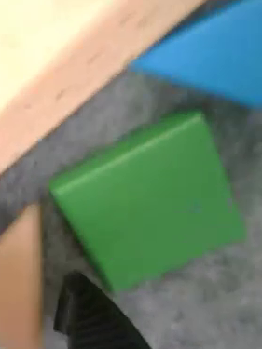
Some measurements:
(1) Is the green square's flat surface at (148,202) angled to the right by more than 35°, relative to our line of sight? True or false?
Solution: false
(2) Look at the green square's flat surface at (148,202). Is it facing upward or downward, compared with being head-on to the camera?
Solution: down
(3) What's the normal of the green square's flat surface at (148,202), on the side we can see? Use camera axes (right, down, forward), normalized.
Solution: (0.29, 0.39, -0.88)
